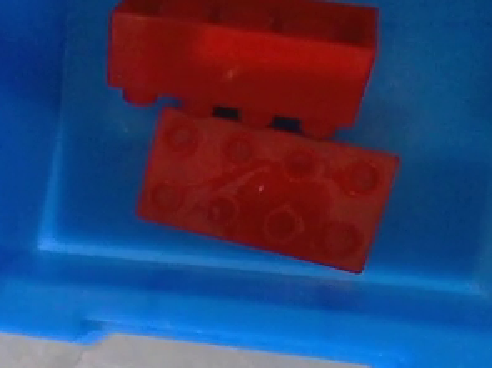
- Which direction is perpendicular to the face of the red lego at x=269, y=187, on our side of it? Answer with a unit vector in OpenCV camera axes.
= (-0.01, -0.02, -1.00)
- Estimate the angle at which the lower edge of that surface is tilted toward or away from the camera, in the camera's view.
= 1 degree toward
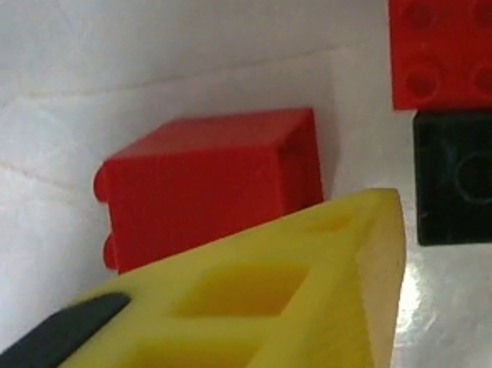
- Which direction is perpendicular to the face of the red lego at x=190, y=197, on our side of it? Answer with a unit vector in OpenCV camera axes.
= (-0.32, 0.35, -0.88)
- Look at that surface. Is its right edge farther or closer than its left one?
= closer
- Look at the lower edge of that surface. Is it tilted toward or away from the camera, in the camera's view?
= away
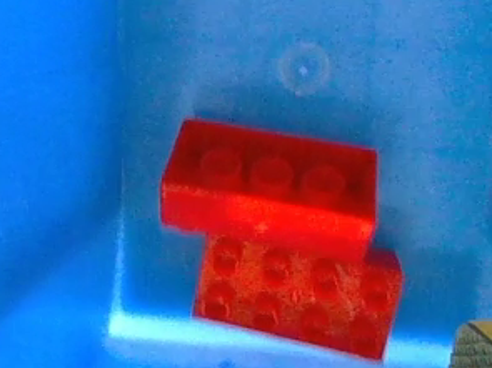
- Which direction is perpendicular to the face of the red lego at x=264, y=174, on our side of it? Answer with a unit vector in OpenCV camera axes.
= (0.12, -0.70, -0.71)
